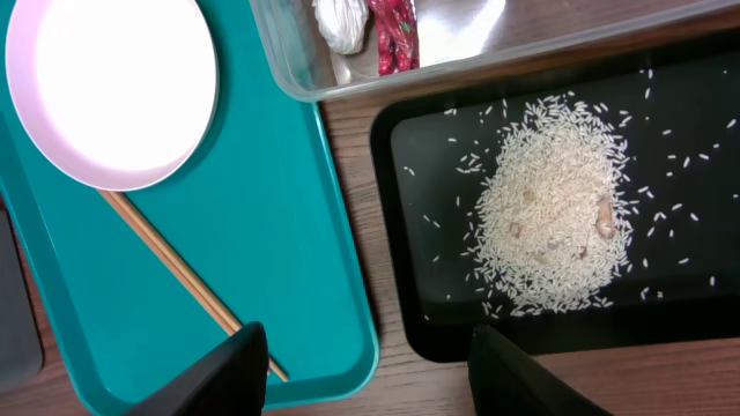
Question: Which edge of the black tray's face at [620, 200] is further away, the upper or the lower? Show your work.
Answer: Normal (right, down, forward): (-0.15, 0.16, -0.98)
Result: Lower.

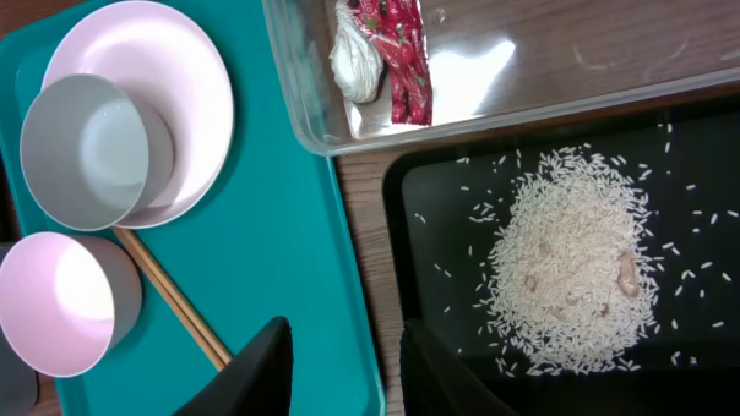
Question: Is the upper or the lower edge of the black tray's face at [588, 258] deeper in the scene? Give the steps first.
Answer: Normal (right, down, forward): (-0.15, 0.08, -0.98)
Result: Lower.

